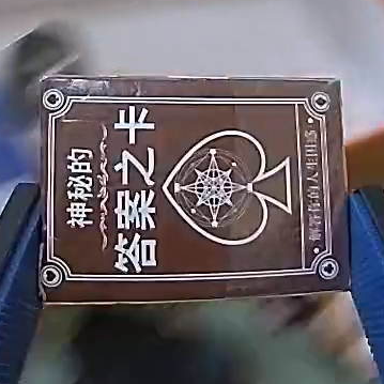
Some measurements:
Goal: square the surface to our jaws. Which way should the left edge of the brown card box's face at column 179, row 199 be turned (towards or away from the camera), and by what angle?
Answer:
Turn it away from the camera by 3°
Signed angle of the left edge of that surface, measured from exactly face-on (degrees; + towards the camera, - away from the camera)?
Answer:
2
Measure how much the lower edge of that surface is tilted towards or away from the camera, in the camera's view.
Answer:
Towards by 7°
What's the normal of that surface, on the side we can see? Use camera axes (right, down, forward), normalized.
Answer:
(0.06, -0.13, -0.99)
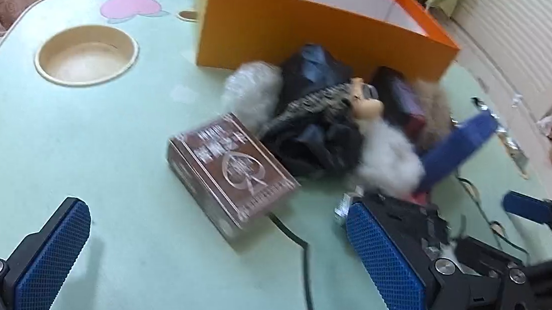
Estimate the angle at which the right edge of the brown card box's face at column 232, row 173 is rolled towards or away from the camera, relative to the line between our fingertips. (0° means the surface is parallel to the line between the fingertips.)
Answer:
Away by 11°
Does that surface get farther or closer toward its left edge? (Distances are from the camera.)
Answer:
Closer
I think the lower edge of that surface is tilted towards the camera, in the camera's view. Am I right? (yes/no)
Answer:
Yes
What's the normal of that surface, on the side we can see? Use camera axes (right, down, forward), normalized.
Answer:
(0.35, -0.56, -0.75)
